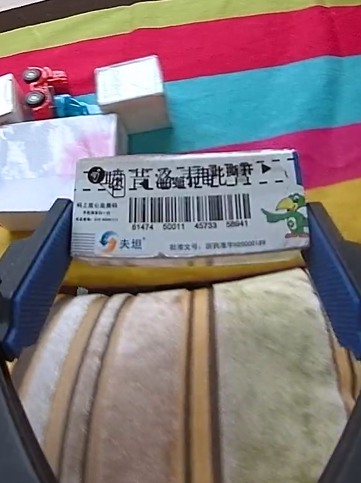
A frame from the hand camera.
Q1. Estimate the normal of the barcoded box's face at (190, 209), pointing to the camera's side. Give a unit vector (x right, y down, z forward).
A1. [-0.07, -0.15, -0.99]

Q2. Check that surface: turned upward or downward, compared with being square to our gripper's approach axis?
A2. up

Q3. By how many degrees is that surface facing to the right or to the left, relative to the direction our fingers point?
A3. left by 4 deg

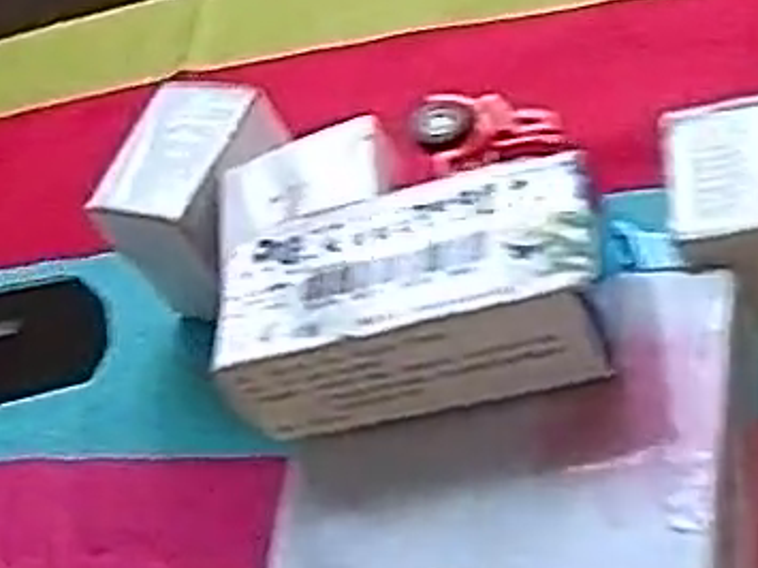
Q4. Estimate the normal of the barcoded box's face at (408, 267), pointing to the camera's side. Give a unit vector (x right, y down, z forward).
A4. [-0.42, -0.59, -0.69]

